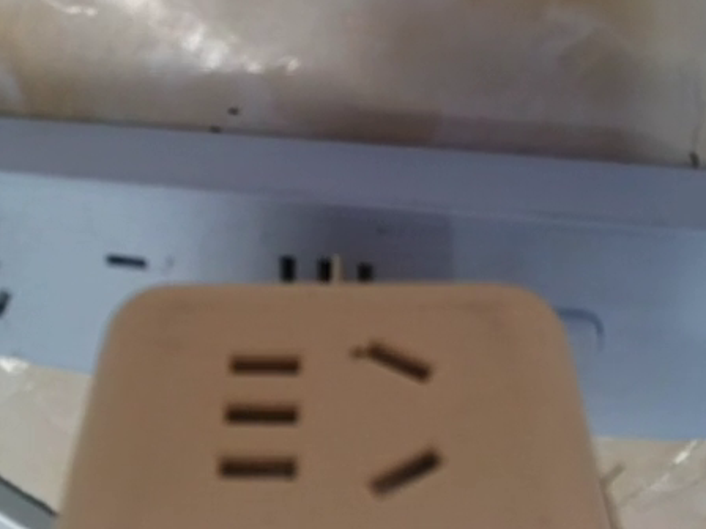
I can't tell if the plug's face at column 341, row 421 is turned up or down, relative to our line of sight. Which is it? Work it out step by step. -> Normal (right, down, forward): x=0.02, y=-0.70, z=-0.71
Result: Up
